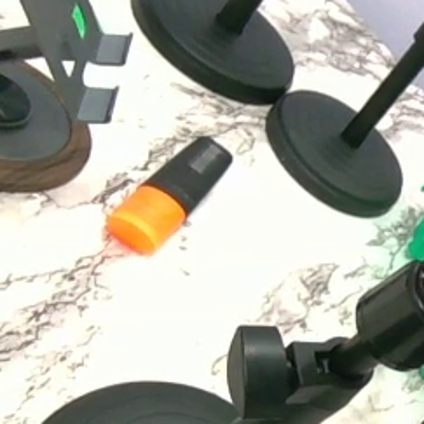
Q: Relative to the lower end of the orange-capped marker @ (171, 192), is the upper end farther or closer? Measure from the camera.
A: Farther.
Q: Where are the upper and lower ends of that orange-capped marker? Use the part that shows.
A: (218, 143) and (122, 243)
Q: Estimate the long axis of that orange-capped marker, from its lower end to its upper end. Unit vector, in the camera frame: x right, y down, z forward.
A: (0.38, -0.50, 0.77)
